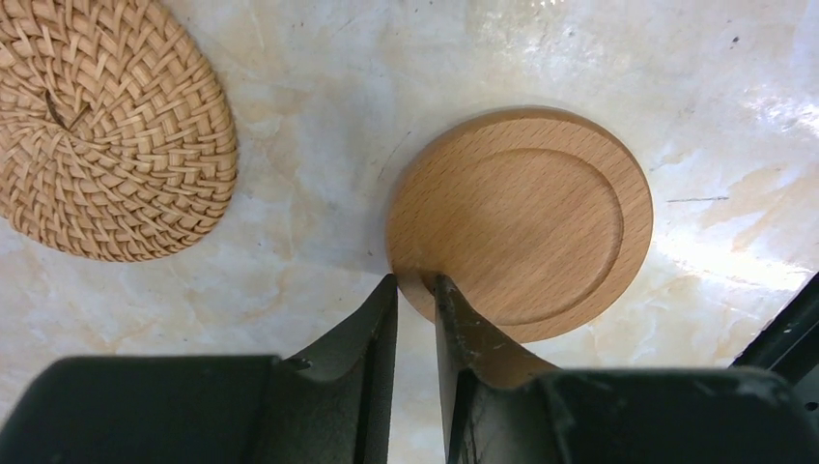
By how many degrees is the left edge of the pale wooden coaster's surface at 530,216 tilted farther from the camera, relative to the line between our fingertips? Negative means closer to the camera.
3

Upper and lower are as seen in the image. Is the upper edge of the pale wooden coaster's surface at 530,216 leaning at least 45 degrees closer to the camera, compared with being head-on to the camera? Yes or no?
no

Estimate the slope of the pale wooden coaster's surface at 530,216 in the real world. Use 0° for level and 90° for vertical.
3 degrees

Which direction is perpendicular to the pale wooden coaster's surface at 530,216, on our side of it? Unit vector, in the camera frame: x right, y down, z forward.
(-0.07, 0.47, -0.88)

